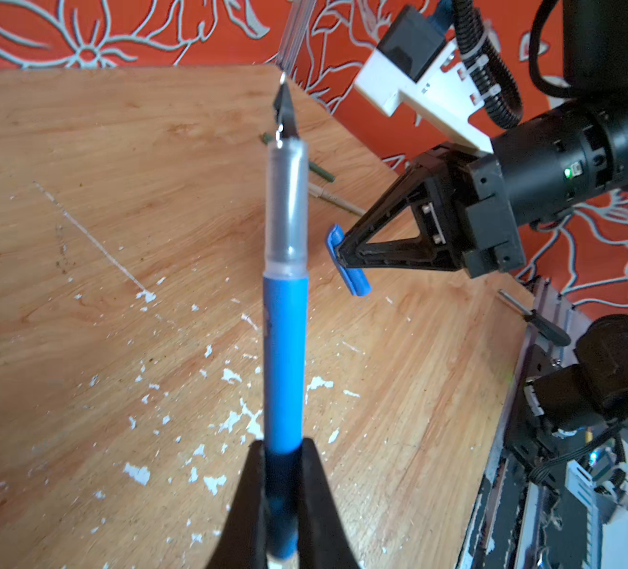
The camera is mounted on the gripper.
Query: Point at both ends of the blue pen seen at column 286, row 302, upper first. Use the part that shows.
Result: column 292, row 74 and column 280, row 558
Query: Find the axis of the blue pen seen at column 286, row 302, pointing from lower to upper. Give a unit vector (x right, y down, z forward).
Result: x=0.04, y=-0.98, z=-0.18
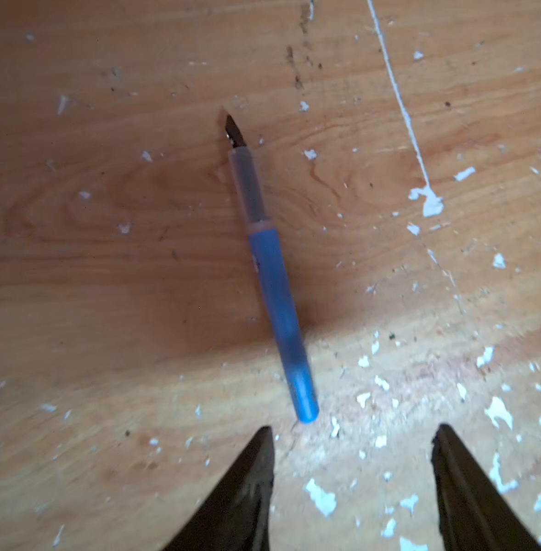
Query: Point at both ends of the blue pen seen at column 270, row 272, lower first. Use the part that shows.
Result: column 311, row 421 and column 228, row 114
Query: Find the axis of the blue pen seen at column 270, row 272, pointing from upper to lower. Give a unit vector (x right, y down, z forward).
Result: x=0.27, y=0.96, z=0.10
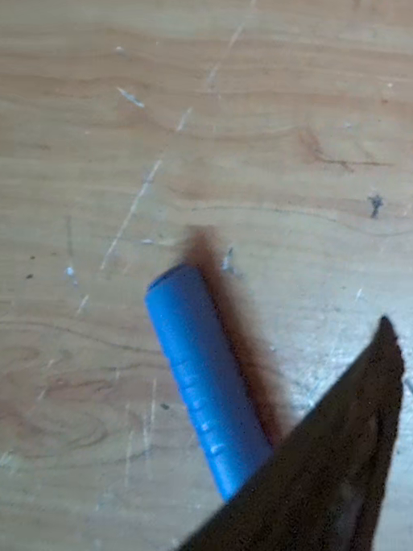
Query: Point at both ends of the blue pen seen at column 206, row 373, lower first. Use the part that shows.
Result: column 248, row 483 and column 167, row 269
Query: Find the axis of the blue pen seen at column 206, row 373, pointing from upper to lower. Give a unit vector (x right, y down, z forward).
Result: x=0.39, y=0.91, z=0.12
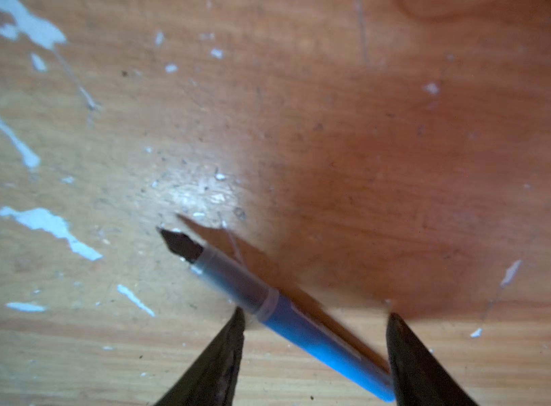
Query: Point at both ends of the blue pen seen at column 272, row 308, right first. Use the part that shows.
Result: column 395, row 396 and column 161, row 227
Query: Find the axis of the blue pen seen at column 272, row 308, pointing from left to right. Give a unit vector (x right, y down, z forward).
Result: x=0.74, y=0.64, z=0.19
